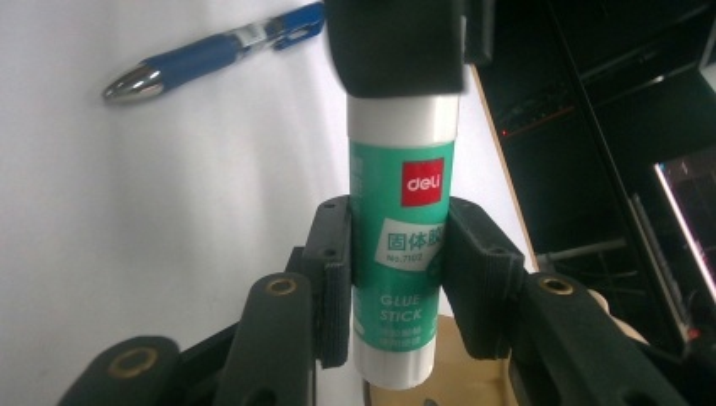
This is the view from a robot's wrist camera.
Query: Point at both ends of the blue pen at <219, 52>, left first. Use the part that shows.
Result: <102, 95> and <324, 13>
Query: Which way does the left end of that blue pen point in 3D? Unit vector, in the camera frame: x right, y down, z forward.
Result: [-0.37, 0.55, -0.75]
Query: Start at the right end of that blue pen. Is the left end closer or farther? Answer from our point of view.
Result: closer
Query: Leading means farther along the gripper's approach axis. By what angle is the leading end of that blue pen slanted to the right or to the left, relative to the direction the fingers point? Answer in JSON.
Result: {"direction": "right", "degrees": 23}
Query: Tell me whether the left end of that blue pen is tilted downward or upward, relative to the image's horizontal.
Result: down
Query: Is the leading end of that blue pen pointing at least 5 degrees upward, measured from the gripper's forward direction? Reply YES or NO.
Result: YES
